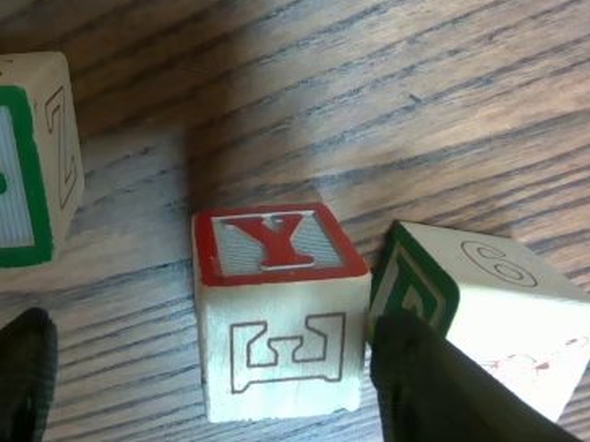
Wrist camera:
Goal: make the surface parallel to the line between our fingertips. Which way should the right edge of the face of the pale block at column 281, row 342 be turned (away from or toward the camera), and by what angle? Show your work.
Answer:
Normal (right, down, forward): [0.20, 0.43, -0.88]
Line between the fingertips: [0.99, 0.00, 0.16]
Result: turn it toward the camera by 3 deg
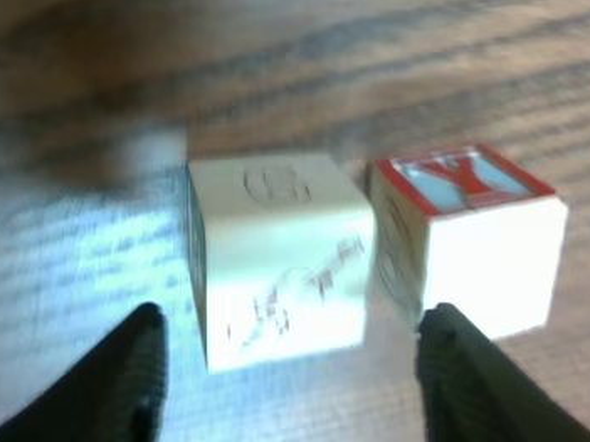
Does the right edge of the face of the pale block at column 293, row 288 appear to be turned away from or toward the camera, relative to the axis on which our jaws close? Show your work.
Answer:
Normal (right, down, forward): [0.25, 0.41, -0.88]
Line between the fingertips: [1.00, 0.01, 0.01]
Result: away
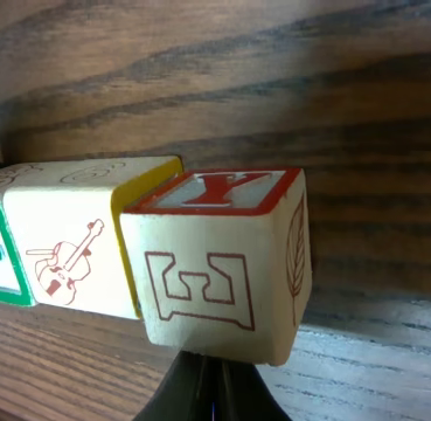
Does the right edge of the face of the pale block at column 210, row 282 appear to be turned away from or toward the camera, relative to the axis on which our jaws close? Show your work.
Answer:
Normal (right, down, forward): [-0.32, 0.33, -0.89]
Line between the fingertips: [1.00, 0.01, 0.00]
Result: toward
